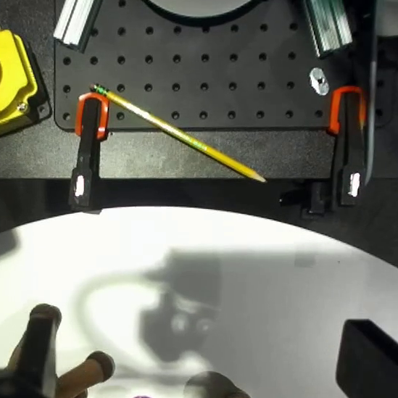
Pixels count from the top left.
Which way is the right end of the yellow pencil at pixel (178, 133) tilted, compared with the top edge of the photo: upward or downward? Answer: Down
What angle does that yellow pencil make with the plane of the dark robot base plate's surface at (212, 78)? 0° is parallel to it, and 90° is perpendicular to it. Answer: 0°
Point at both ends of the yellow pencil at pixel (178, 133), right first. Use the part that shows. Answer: (265, 182) and (92, 85)
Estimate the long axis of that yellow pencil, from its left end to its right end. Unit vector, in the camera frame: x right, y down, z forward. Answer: (0.86, 0.50, 0.03)
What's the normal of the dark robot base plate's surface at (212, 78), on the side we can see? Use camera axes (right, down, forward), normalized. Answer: (0.08, -0.08, -0.99)
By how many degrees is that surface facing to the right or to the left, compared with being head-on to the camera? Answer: 6° right
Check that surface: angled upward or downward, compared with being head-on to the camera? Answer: Up
